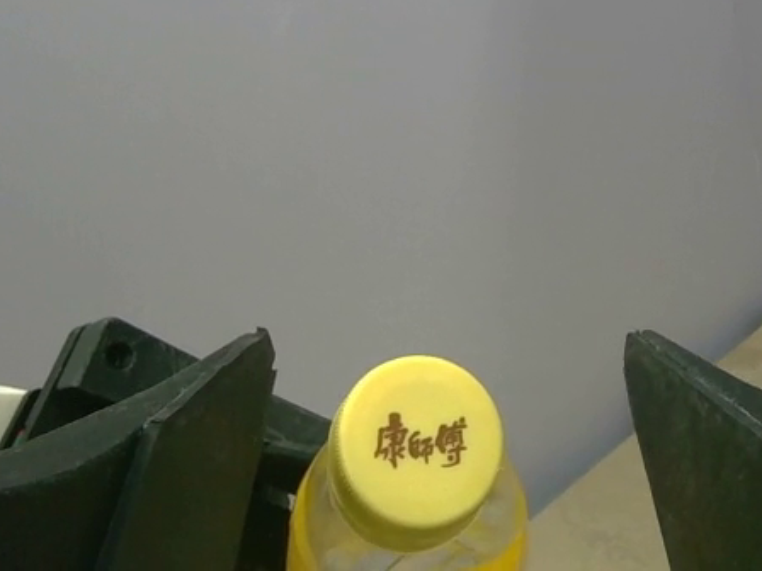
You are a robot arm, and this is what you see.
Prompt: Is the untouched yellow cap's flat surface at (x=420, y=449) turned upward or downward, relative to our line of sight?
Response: upward

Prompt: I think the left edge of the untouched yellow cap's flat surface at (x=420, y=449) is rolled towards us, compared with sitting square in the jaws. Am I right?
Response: no

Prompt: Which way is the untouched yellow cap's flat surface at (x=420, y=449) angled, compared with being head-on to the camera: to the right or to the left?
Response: to the left

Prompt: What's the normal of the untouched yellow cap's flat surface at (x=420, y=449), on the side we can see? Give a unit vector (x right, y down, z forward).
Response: x=-0.25, y=-0.40, z=-0.88

